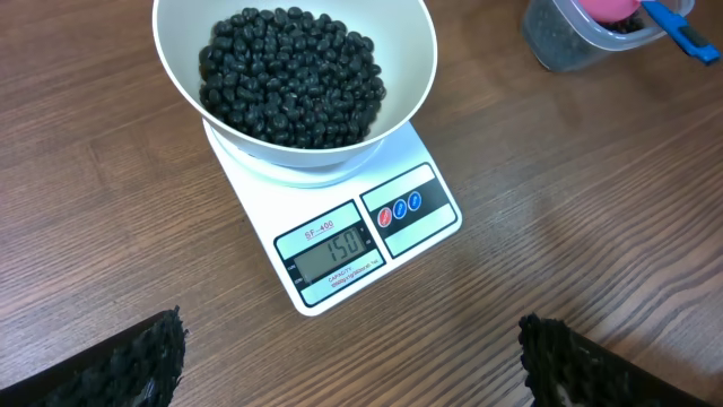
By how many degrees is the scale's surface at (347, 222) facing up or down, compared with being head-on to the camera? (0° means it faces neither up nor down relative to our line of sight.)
Up by 8°.

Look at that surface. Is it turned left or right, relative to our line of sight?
Right.

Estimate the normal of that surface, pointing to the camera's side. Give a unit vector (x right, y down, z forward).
(0.27, -0.18, -0.95)

